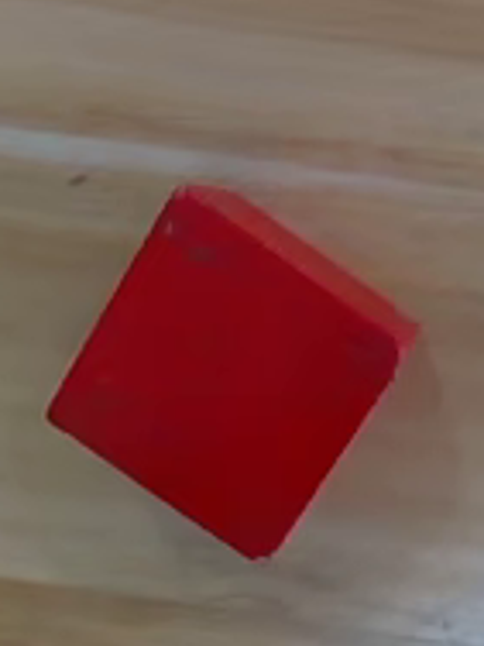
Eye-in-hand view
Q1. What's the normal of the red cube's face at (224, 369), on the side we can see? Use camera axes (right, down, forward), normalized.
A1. (-0.17, 0.06, -0.98)

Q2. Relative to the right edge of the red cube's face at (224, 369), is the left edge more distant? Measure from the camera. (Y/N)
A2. Y

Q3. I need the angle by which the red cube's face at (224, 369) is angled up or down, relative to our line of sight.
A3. 5° down

